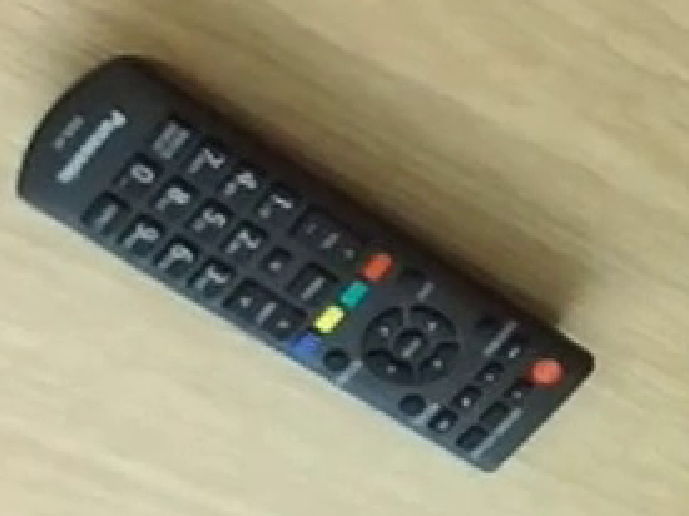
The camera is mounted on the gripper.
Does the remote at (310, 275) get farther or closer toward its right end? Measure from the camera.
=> Farther.
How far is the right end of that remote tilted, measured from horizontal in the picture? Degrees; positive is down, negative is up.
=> 32
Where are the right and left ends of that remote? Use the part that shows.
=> (553, 428) and (49, 110)
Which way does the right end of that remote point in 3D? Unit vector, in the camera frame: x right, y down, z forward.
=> (0.80, 0.53, 0.28)
